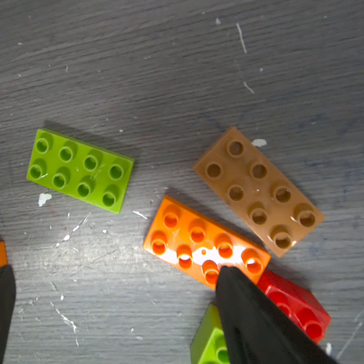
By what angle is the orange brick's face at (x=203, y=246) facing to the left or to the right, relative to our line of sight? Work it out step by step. Normal (right, down, forward): (0.01, 0.21, -0.98)
Result: 4 deg to the right
